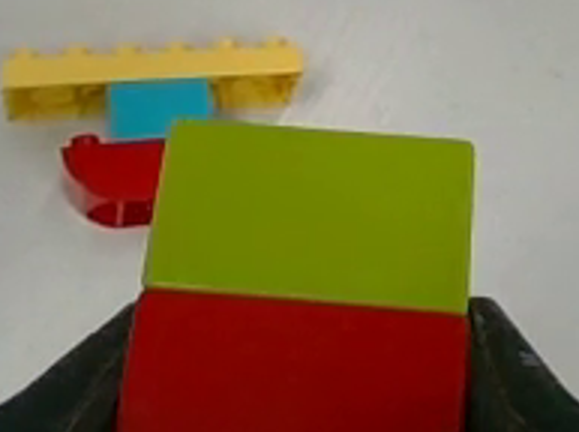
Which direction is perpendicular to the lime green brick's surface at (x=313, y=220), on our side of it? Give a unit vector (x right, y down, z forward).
(-0.03, -0.44, -0.90)
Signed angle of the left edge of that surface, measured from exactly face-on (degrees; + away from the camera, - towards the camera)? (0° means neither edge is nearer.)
1
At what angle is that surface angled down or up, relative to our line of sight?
26° up.
